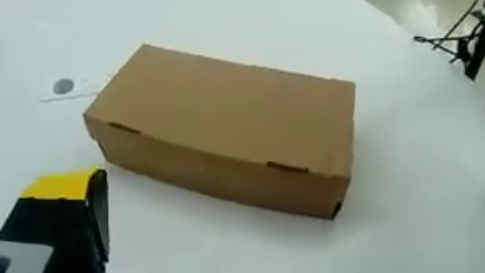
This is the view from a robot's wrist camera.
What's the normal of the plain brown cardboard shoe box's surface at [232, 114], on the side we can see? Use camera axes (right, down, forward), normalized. [-0.01, -0.68, -0.74]
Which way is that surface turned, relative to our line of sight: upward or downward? upward
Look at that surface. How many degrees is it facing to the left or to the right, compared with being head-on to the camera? 2 degrees to the left
